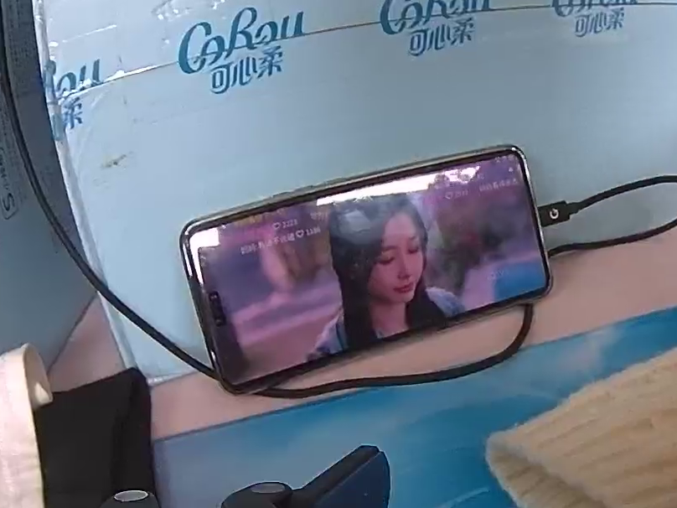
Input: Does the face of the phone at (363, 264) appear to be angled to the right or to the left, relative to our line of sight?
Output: to the right
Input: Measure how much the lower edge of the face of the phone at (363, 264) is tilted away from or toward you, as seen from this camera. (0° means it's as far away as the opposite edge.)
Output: 1° away from me
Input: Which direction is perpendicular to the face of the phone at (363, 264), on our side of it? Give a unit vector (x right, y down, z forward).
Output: (0.15, 0.00, -0.99)
